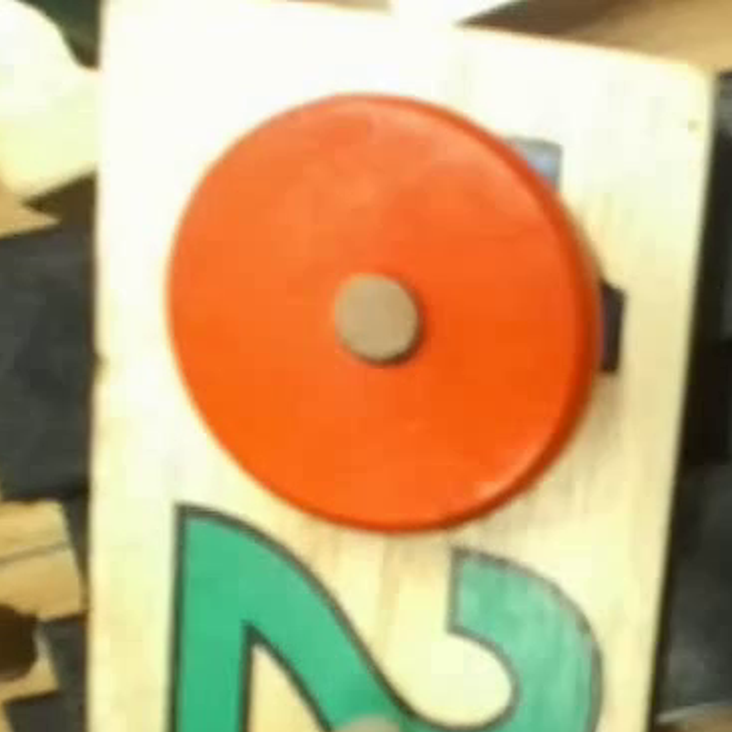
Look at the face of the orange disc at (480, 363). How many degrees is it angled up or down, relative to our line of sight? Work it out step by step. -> Normal (right, down, forward): (-0.18, -0.02, -0.98)
Result: Up by 2 degrees
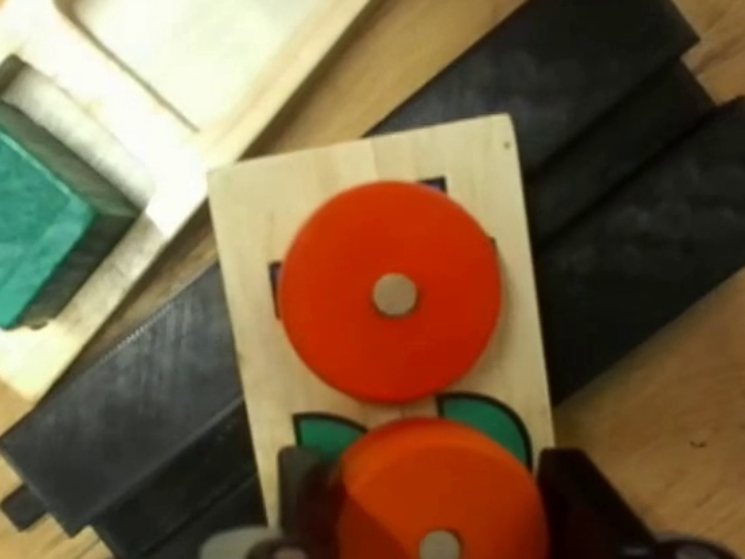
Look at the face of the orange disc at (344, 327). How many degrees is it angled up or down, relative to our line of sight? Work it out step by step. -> Normal (right, down, forward): (0.06, 0.02, -1.00)
Result: Down by 4 degrees
